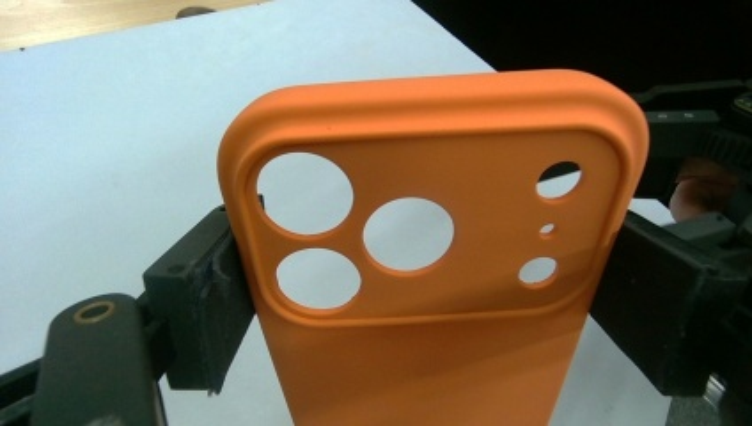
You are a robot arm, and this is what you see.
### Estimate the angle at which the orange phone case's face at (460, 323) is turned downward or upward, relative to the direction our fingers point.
down by 11°

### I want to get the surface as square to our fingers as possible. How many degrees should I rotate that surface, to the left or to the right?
0°

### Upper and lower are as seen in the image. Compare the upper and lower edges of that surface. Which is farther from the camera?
lower

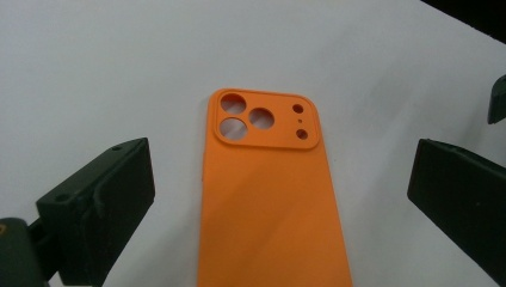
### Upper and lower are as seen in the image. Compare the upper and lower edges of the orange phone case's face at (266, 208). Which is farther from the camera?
upper

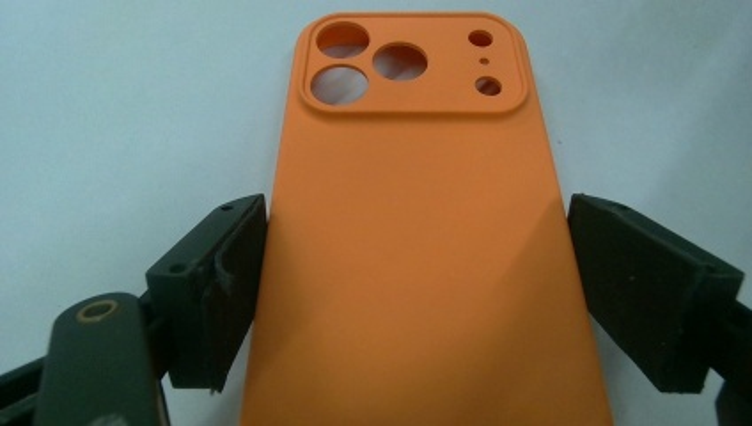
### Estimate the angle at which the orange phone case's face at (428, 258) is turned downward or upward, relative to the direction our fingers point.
up by 43°

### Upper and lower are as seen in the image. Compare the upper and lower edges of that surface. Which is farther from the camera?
upper

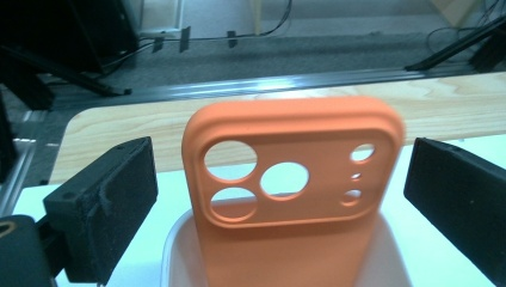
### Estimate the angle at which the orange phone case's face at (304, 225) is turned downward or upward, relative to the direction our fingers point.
down by 17°

